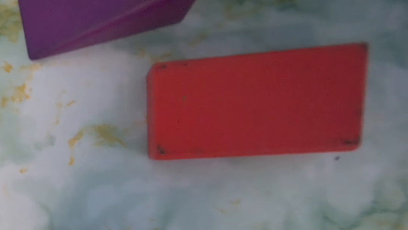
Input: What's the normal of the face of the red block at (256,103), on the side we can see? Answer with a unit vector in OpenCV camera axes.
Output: [0.34, -0.04, -0.94]
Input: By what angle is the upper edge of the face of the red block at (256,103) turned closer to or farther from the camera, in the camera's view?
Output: 4° farther from the camera
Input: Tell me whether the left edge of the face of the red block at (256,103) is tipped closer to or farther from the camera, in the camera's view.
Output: closer to the camera
